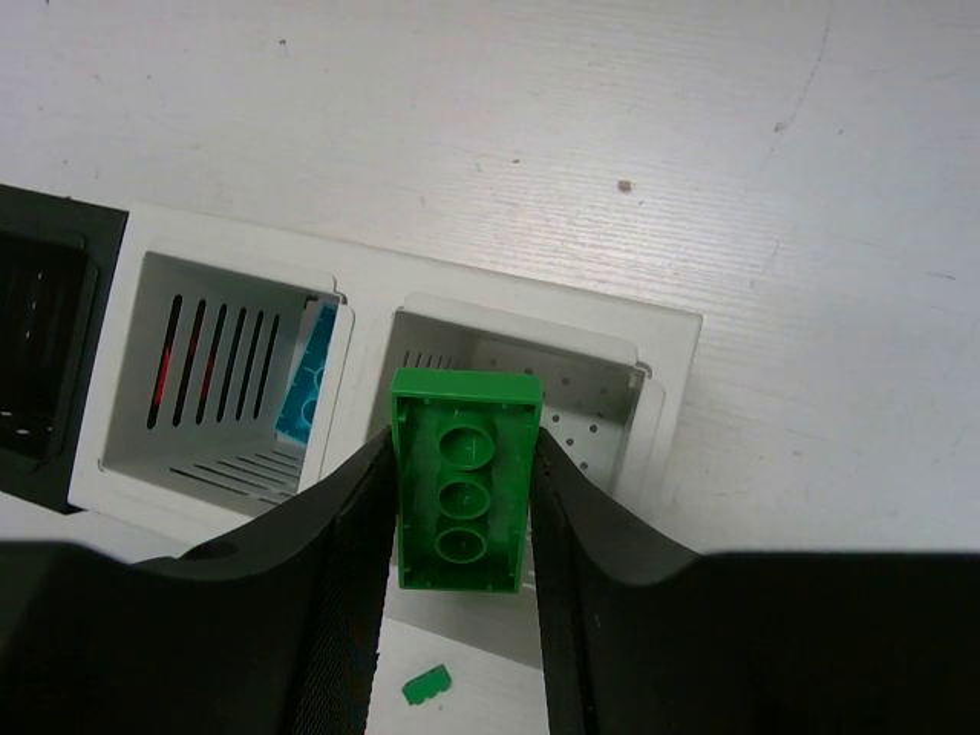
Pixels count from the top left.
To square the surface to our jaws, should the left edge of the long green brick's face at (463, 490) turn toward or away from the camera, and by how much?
0 degrees

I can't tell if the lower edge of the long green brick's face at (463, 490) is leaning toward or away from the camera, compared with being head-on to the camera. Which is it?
Away

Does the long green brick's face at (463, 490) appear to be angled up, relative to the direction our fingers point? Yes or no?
Yes

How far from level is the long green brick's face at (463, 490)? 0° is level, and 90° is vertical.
32 degrees

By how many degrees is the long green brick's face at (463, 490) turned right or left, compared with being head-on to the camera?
Left by 3 degrees

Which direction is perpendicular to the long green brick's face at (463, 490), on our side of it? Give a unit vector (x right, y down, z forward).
(0.00, 0.48, -0.88)

